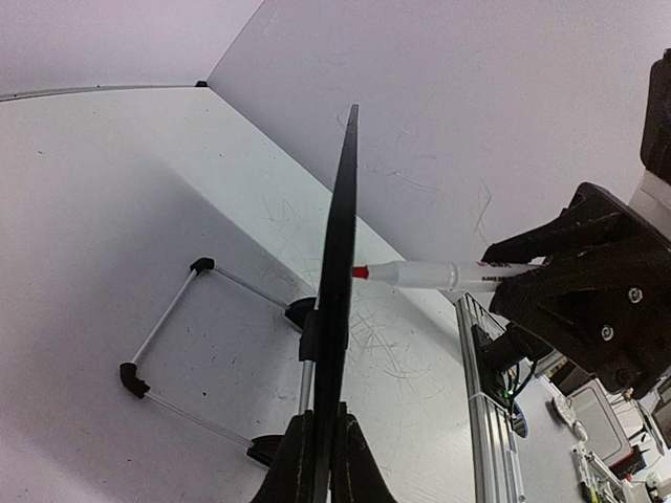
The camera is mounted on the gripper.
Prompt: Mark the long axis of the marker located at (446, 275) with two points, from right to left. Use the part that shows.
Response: (539, 274) and (352, 275)

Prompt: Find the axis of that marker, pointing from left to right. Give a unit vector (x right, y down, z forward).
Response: x=0.97, y=0.02, z=0.23

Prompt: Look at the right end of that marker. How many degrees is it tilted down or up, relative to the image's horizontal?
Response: 0 deg.

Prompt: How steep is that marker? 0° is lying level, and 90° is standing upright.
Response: 30 deg.

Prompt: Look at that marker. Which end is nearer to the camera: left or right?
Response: Left.

